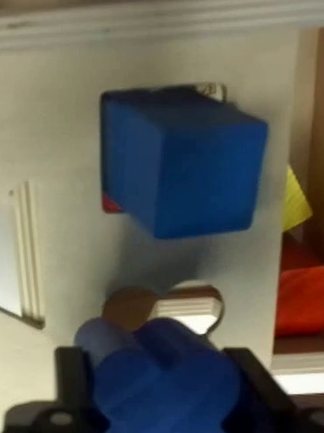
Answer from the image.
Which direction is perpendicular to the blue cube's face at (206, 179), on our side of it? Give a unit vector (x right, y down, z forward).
[0.29, 0.35, -0.89]
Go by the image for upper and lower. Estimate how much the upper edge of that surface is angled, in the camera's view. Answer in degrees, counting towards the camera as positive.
19
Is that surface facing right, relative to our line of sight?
Yes.
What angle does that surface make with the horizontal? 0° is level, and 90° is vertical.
12°.
